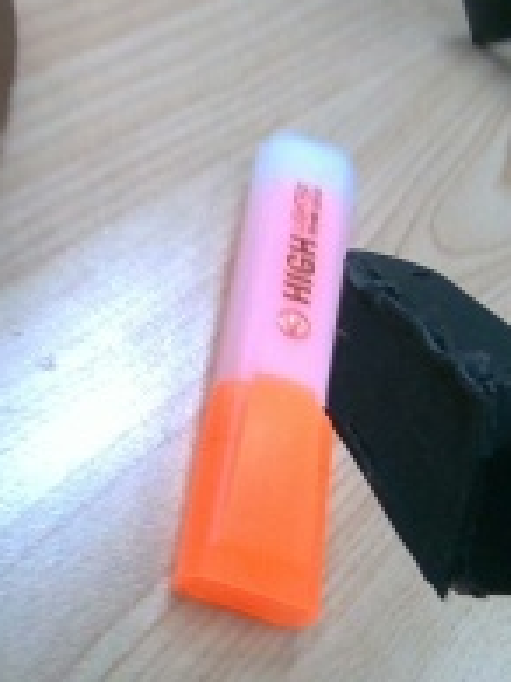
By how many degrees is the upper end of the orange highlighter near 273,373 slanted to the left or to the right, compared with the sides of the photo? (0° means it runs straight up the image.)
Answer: 8° right
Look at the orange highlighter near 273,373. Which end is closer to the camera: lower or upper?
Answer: Lower
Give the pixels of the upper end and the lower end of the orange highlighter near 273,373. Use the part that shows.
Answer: 308,135 and 237,615
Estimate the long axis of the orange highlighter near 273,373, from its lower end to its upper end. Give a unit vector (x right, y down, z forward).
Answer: (0.13, -0.77, 0.62)
